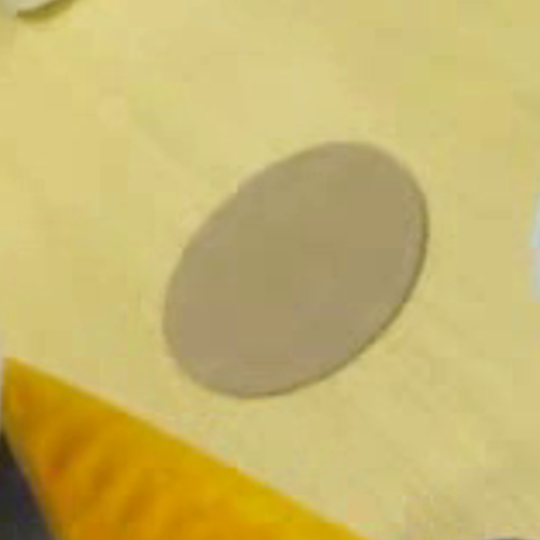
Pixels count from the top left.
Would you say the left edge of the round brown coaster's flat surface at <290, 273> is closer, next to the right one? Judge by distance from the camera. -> no
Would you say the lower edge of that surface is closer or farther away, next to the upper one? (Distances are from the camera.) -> closer
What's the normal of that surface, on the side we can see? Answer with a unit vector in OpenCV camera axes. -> [-0.56, -0.51, -0.65]
